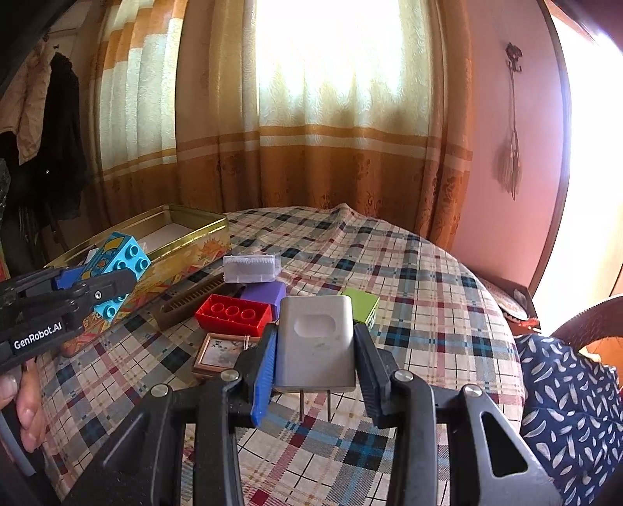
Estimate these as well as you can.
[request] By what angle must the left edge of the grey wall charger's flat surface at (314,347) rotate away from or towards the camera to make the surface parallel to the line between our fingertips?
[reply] turn it 3° towards the camera
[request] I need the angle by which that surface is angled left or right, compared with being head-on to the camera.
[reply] 2° left
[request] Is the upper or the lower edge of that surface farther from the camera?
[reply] upper
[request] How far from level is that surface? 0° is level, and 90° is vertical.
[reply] 24°
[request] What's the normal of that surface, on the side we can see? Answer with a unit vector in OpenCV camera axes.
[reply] x=-0.05, y=-0.63, z=-0.78
